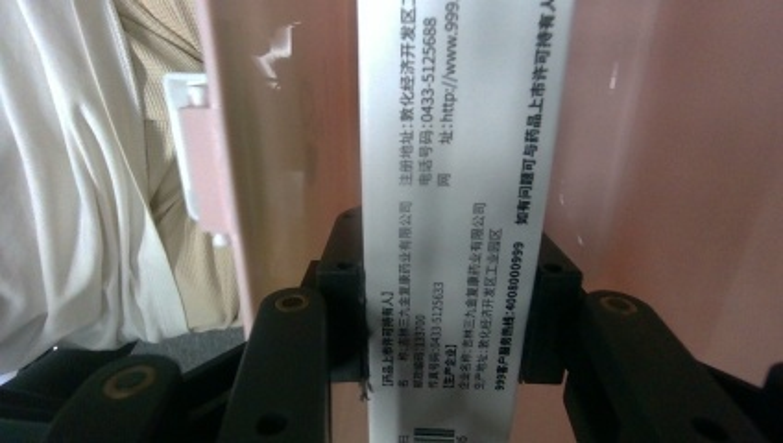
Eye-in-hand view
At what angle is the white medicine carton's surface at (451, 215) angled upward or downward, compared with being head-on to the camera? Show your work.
Normal (right, down, forward): (-0.02, 0.38, -0.93)
Result: 21° down

